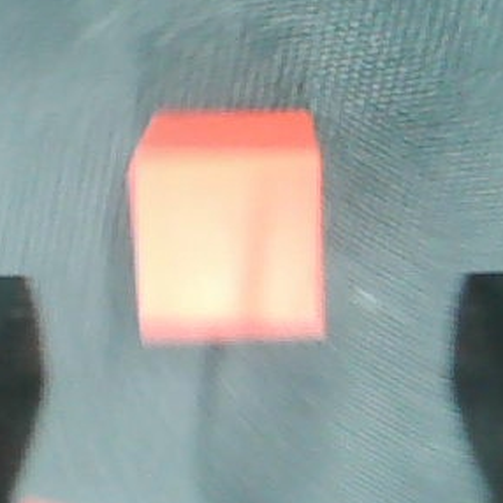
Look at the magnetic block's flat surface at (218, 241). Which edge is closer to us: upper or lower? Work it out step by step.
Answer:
Normal (right, down, forward): (-0.03, 0.35, -0.94)
Result: Upper
